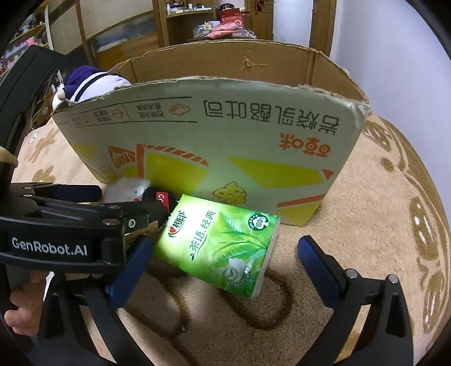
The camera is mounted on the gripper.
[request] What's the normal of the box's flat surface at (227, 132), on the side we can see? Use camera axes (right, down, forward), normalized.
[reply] x=-0.25, y=0.79, z=-0.55
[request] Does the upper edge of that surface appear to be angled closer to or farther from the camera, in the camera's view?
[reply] Closer.
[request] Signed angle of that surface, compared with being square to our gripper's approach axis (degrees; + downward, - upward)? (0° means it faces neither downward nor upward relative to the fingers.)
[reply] 42
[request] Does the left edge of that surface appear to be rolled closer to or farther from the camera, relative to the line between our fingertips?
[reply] Farther.
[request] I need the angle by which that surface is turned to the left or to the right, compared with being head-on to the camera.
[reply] Left by 18°.
